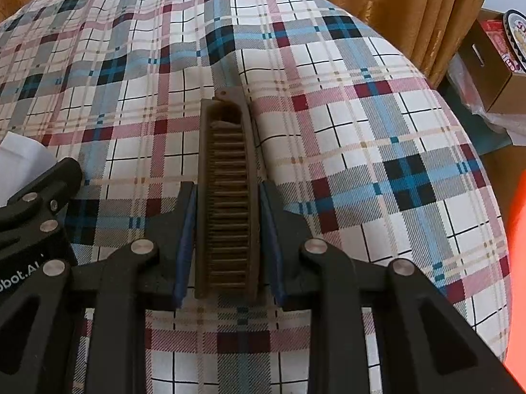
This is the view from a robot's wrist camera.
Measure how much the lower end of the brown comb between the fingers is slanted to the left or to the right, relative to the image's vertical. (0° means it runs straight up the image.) To the right by 1 deg.
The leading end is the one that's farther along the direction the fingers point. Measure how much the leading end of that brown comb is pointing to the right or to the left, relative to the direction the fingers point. 0 deg.
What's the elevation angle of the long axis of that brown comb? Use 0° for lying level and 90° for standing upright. 2 deg.
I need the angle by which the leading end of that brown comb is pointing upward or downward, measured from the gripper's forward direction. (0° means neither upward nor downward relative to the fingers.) Upward by 36 deg.
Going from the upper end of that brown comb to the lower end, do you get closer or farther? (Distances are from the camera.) Closer.
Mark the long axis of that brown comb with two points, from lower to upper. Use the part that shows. (x=228, y=301) and (x=226, y=85)
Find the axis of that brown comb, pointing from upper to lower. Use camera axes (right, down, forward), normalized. (0.07, 0.92, -0.38)
